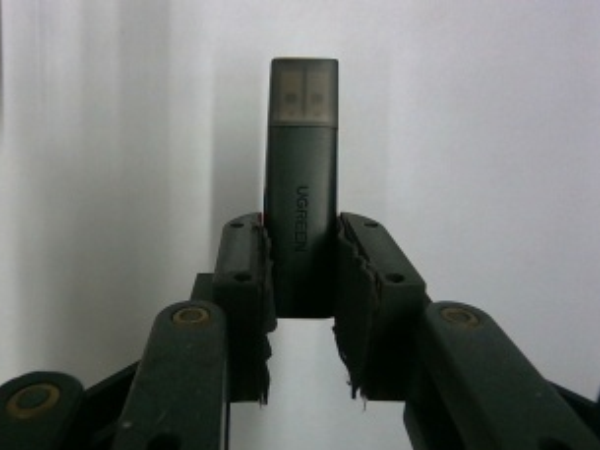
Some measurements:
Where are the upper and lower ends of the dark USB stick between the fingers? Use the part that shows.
(300, 59) and (302, 317)
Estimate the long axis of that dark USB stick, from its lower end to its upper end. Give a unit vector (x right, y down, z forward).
x=-0.01, y=-1.00, z=-0.09
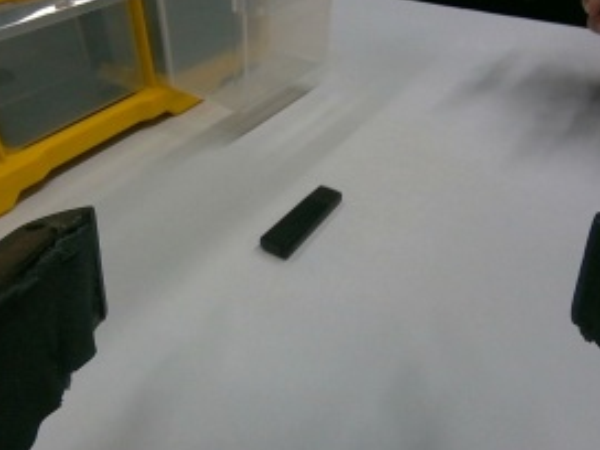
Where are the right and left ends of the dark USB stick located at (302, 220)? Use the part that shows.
(336, 187) and (268, 253)
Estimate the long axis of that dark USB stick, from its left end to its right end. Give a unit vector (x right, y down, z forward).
x=0.54, y=-0.52, z=0.66
